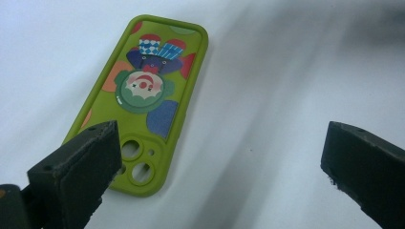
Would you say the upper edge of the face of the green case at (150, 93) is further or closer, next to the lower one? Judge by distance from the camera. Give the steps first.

Normal (right, down, forward): (0.00, -0.41, -0.91)
Result: further

